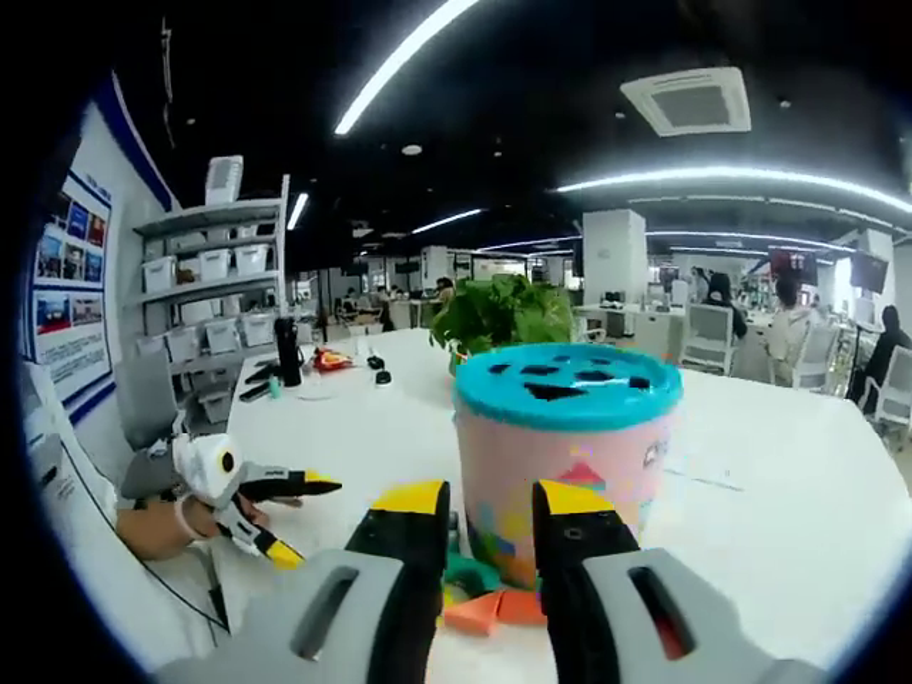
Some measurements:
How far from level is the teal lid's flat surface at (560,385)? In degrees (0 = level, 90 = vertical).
2°
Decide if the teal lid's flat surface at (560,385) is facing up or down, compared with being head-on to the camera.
up
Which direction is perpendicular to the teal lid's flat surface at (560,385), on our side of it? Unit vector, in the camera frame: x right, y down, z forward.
[-0.03, -0.99, -0.16]
